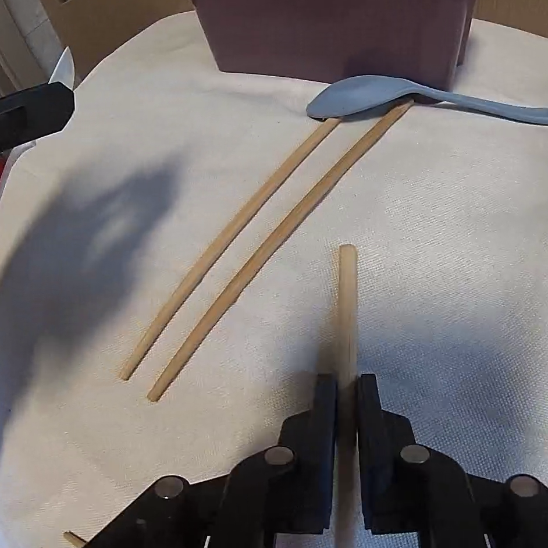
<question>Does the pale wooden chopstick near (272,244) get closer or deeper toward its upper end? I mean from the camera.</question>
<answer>deeper</answer>
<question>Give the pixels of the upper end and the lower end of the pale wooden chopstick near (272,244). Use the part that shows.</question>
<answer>(409,99) and (150,400)</answer>
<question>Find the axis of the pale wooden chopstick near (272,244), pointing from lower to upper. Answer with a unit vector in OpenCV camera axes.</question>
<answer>x=0.63, y=-0.75, z=0.20</answer>
